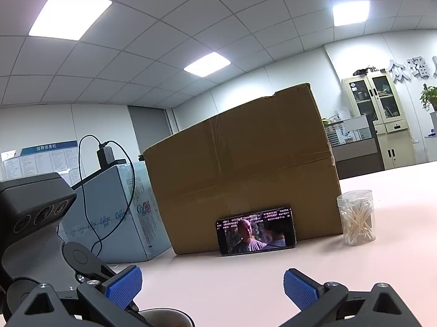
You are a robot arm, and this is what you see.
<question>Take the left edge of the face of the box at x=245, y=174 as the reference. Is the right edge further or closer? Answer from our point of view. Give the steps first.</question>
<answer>Normal (right, down, forward): (-0.46, 0.07, -0.89)
Result: Closer.</answer>
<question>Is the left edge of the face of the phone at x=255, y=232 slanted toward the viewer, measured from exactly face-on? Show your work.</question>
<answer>Normal (right, down, forward): (-0.50, -0.20, -0.84)
Result: No.</answer>
